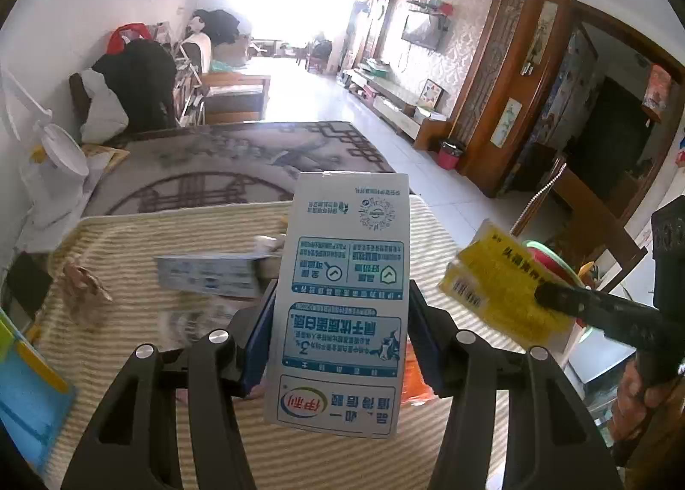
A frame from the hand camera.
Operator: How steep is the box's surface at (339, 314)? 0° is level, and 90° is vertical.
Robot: 28 degrees
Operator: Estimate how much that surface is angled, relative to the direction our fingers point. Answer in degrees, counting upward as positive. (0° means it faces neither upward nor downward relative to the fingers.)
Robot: 40
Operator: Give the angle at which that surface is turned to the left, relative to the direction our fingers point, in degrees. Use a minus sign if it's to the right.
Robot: 8
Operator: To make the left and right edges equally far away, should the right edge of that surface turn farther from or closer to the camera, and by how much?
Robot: turn it farther from the camera by 6 degrees
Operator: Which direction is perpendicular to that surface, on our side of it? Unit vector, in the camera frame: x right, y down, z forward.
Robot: (-0.09, -0.34, -0.94)
